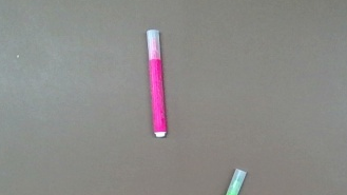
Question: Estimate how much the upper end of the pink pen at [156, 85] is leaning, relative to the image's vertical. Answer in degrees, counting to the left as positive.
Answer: 4

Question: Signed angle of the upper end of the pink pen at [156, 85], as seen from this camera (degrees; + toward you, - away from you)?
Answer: -8

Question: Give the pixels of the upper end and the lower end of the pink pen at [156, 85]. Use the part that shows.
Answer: [152, 29] and [160, 136]

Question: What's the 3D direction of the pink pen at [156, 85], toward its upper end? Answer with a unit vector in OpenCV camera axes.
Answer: (-0.07, -0.99, 0.10)

